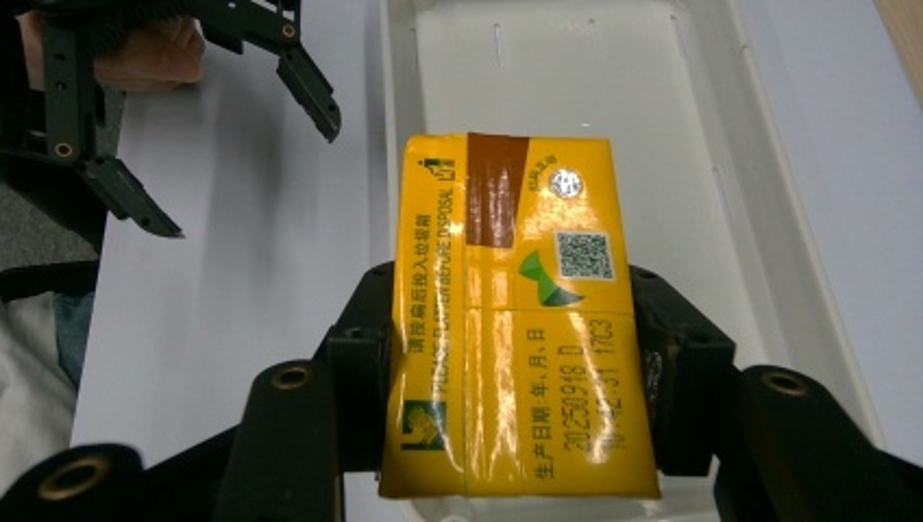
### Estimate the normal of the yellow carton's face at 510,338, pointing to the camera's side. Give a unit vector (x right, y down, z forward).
x=0.00, y=-0.33, z=-0.94

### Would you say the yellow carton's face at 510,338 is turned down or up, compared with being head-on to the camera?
up

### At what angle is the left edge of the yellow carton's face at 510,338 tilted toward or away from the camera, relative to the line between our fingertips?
away by 1 degree

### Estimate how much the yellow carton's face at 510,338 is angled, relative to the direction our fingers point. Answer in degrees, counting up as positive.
37

